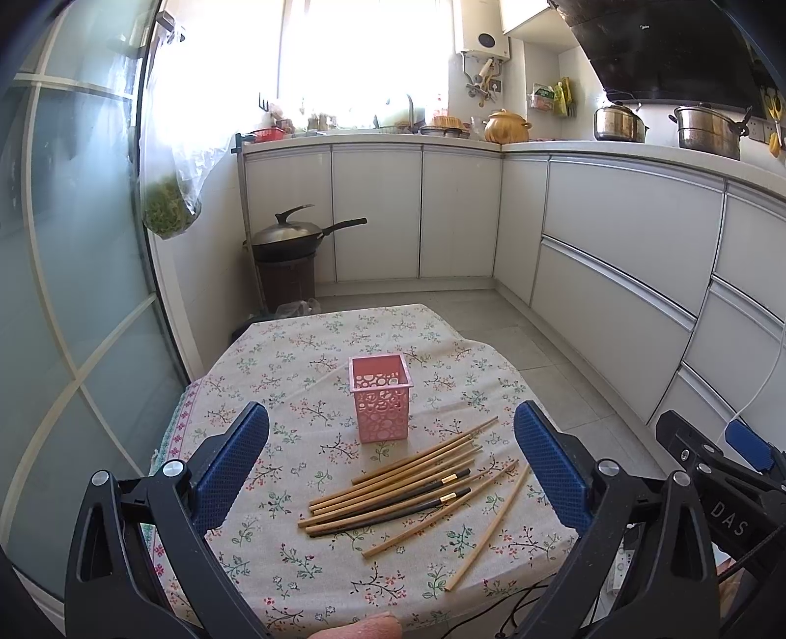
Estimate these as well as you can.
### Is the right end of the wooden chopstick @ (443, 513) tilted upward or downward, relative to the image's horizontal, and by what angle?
upward by 32°

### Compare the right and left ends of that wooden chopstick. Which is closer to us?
the left end

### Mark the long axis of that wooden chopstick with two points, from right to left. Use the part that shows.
(516, 460) and (363, 556)

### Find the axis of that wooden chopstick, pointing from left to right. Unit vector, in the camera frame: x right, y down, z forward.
[0.85, -0.24, 0.48]

